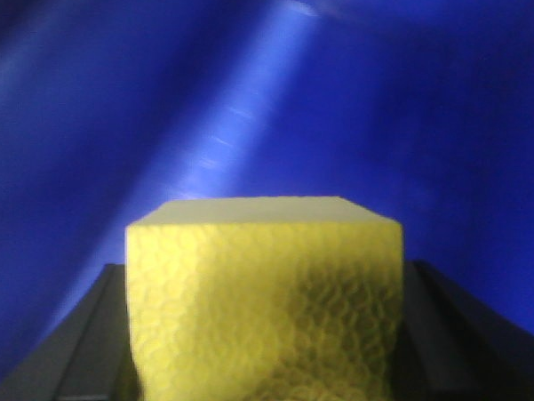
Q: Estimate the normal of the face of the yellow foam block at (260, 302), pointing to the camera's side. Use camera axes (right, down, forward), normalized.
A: (0.10, 0.07, -0.99)
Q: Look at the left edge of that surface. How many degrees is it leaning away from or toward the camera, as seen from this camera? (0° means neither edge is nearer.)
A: Toward by 5°.
